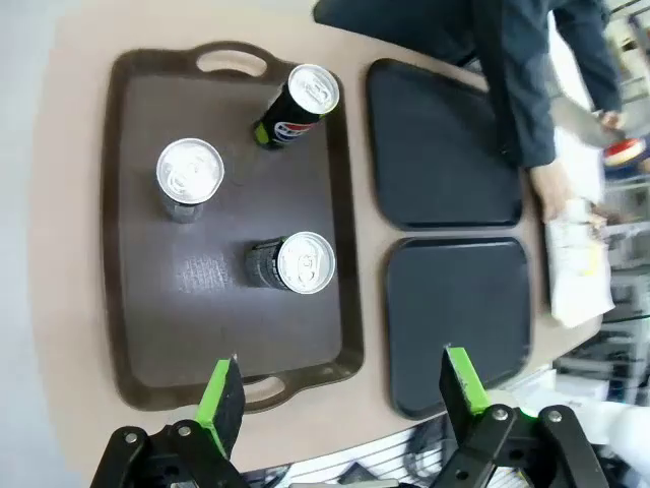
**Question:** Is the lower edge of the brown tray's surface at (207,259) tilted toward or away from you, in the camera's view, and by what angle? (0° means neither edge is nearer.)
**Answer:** toward by 2 deg

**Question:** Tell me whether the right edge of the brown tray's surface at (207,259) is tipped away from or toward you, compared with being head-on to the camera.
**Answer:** away

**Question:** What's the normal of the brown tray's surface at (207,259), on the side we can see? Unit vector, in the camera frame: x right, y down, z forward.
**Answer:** (0.44, -0.07, -0.89)

